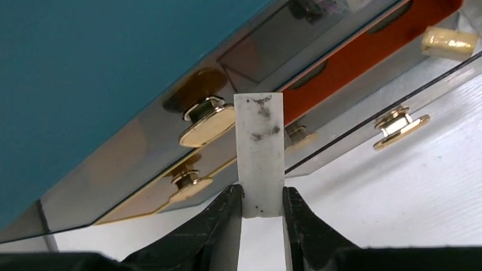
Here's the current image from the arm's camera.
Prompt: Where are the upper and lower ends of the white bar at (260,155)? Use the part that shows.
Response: (258,93) and (263,217)

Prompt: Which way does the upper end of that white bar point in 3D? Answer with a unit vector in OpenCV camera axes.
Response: [-0.05, -0.98, -0.20]

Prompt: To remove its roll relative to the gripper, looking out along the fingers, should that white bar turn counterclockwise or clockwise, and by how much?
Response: Turn it 1° clockwise

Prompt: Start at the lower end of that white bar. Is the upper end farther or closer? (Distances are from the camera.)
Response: Closer

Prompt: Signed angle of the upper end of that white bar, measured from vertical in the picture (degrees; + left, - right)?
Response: 2

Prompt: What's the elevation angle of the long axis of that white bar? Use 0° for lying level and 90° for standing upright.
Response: 16°

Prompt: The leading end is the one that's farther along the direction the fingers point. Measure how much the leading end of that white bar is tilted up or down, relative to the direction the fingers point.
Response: 54° up

